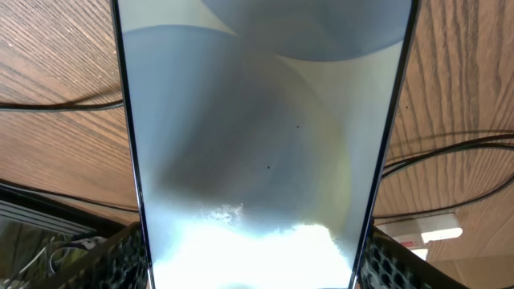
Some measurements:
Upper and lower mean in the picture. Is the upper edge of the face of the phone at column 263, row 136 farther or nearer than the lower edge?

Nearer.

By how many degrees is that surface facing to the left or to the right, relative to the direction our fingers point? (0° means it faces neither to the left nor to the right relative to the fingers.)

To the left by 2 degrees.

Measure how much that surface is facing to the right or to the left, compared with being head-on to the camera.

To the left by 1 degree.

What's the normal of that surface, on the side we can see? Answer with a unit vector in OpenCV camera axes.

[-0.03, 0.35, -0.94]

